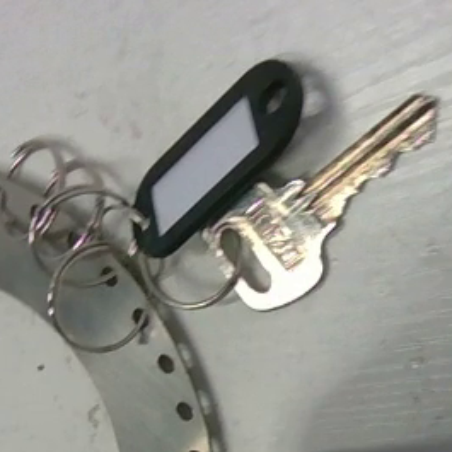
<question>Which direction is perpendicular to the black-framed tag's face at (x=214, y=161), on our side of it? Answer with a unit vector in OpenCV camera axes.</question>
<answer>[-0.70, -0.11, -0.71]</answer>
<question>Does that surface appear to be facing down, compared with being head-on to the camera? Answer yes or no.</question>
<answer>No</answer>
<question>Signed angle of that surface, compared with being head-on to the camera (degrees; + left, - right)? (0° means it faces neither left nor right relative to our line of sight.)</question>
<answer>46</answer>
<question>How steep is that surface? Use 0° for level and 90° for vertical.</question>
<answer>18 deg</answer>
